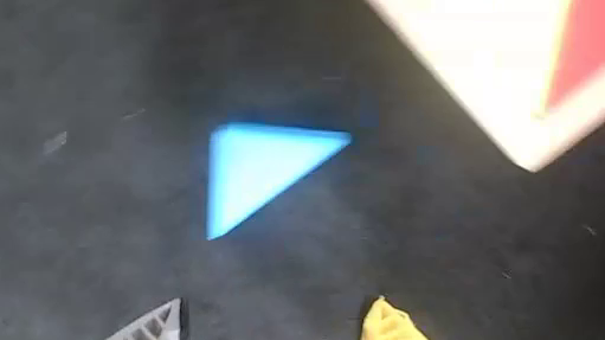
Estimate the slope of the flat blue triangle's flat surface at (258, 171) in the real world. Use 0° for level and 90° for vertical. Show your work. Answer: Normal (right, down, forward): x=0.09, y=0.32, z=-0.94
Up: x=0.08, y=0.27, z=-0.96
Result: 3 degrees
